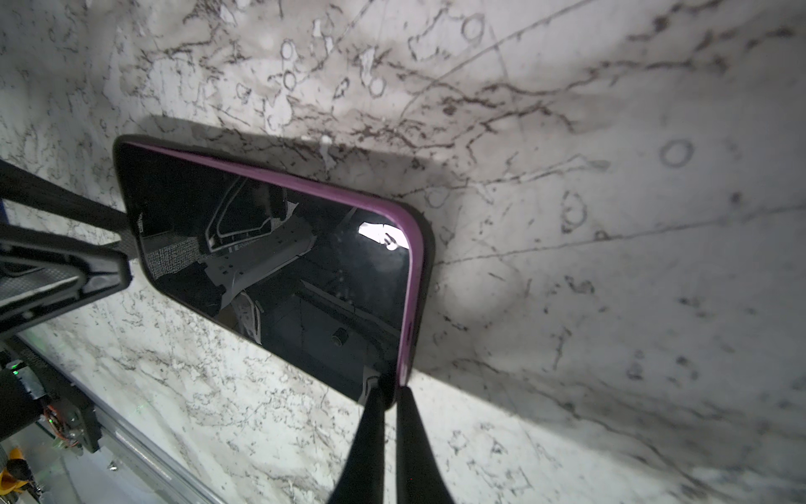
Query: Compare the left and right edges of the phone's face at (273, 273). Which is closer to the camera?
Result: right
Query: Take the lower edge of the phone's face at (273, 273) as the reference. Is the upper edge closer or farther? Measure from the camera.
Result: closer
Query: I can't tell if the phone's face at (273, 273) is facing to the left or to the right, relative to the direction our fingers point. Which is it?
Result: left
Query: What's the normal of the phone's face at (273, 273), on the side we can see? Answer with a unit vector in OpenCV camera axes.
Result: x=-0.35, y=0.31, z=-0.88
